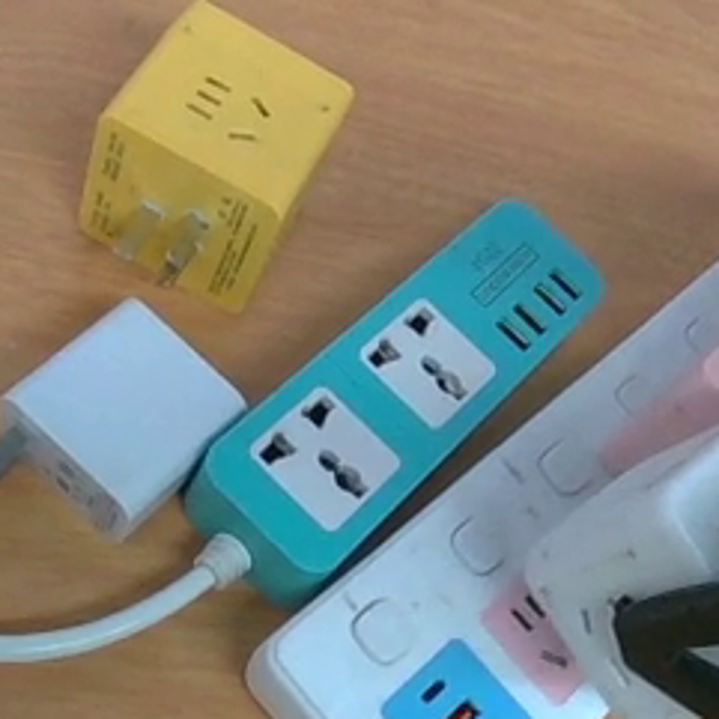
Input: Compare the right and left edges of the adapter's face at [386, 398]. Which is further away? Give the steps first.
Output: Normal (right, down, forward): x=0.32, y=-0.47, z=-0.82
Result: Right.
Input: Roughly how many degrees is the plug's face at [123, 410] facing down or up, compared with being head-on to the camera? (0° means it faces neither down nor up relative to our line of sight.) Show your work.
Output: Normal (right, down, forward): x=0.31, y=-0.47, z=-0.83
Result: 26 degrees up.
